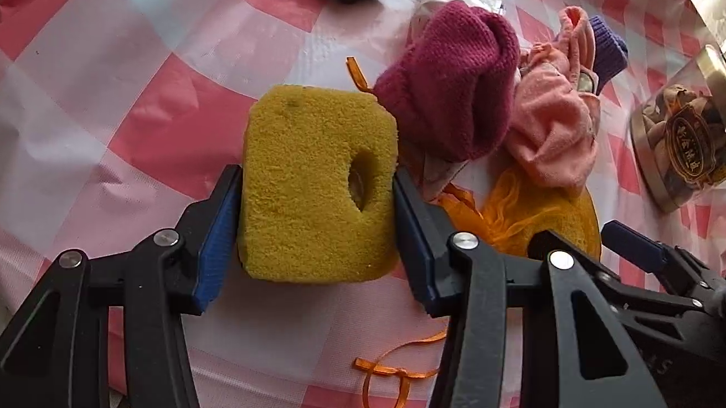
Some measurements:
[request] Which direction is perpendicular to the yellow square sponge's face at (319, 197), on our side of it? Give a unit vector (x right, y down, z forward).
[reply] x=0.30, y=-0.11, z=-0.95
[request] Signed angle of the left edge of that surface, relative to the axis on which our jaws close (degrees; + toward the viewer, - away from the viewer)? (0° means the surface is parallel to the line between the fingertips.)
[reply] 9
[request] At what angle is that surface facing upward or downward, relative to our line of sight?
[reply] up by 7°
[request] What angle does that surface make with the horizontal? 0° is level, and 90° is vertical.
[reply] 10°
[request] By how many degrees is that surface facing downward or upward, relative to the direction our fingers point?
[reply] up by 42°
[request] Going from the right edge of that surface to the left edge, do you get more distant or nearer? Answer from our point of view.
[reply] nearer
